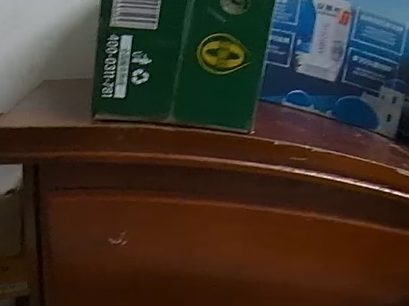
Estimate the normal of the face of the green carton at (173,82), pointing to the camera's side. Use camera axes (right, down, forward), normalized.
x=0.12, y=0.24, z=-0.96
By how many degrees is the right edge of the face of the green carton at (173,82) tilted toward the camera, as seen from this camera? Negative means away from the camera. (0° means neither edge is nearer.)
-3
